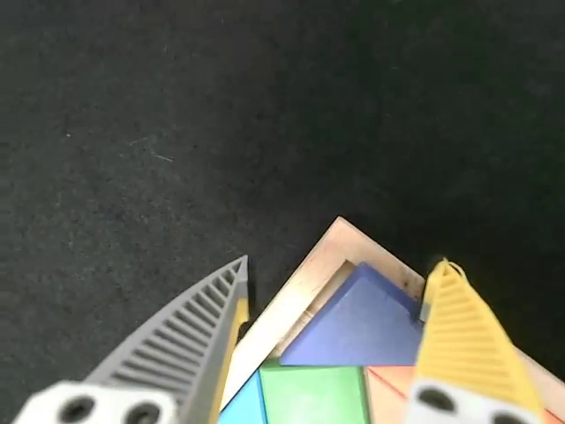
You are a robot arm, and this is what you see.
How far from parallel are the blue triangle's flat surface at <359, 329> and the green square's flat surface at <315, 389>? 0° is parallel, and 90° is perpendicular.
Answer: 2 degrees
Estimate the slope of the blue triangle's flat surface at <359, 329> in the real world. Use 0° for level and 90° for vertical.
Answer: 5 degrees
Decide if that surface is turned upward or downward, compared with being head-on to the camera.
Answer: down
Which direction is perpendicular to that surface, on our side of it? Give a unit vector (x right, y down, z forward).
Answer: (-0.12, 0.23, -0.97)
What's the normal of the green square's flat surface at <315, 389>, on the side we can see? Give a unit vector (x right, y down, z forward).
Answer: (-0.14, 0.20, -0.97)
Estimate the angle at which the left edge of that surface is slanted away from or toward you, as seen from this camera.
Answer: away by 5 degrees
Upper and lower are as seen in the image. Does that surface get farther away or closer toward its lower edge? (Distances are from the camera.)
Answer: farther away
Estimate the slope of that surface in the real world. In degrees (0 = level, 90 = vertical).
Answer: 3 degrees
